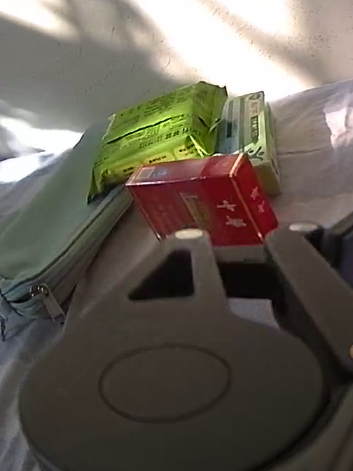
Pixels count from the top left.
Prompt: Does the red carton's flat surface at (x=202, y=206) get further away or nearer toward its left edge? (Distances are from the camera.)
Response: further away

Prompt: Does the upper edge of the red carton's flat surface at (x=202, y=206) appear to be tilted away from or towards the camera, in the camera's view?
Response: towards

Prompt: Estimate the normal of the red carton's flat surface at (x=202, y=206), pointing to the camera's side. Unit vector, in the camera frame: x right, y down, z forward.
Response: (-0.40, 0.69, -0.61)

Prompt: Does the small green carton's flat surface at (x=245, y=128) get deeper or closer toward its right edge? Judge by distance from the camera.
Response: closer

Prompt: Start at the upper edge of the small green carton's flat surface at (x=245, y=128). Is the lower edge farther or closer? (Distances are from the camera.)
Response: closer

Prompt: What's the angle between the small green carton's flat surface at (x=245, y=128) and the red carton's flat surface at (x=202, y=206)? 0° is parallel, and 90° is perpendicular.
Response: 90 deg

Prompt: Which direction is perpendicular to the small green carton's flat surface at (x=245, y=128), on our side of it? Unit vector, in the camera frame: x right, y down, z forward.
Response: (-0.42, -0.73, -0.54)

